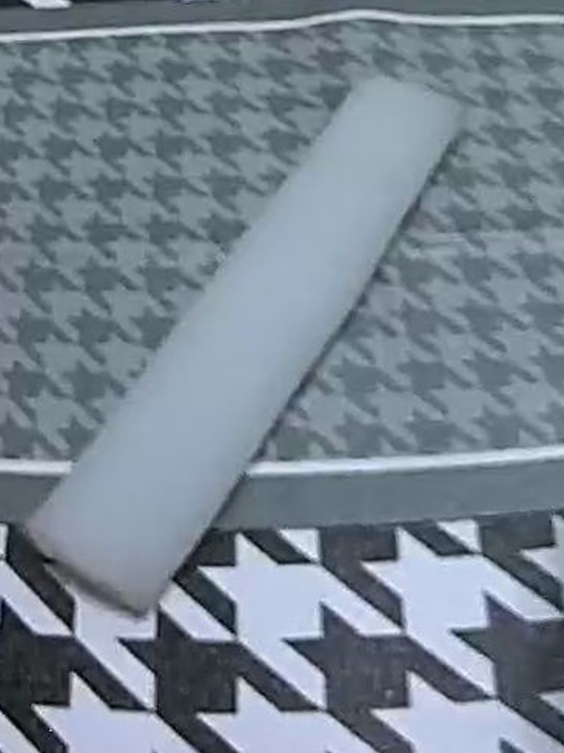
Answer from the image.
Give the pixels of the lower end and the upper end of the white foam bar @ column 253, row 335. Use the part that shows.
column 82, row 583 and column 421, row 82
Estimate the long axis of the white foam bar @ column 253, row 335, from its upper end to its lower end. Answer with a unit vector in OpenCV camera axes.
[-0.50, 0.78, -0.37]
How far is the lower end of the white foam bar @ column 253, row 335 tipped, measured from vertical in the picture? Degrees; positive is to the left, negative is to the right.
34
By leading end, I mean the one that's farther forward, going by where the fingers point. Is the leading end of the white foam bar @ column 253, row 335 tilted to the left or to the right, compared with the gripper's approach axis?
to the right
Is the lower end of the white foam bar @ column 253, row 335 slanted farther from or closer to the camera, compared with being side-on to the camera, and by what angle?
25 degrees closer to the camera
